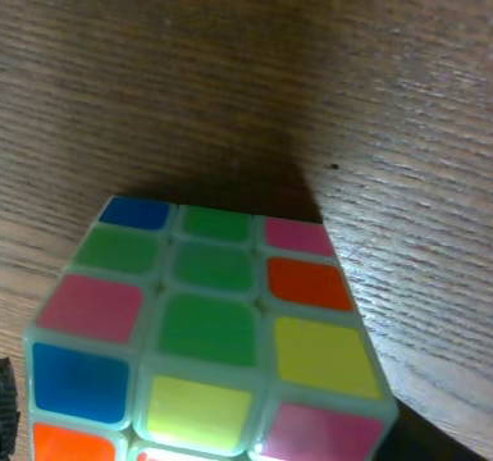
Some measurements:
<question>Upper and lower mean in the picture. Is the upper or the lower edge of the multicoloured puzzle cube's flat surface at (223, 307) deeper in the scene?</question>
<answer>upper</answer>
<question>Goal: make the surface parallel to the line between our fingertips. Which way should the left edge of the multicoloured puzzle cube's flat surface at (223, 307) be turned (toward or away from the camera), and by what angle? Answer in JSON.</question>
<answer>{"turn": "away", "degrees": 5}</answer>
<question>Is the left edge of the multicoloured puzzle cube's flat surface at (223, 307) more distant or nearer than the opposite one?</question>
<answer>nearer</answer>
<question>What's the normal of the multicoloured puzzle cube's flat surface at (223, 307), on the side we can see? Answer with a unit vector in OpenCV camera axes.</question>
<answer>x=0.20, y=-0.85, z=-0.49</answer>
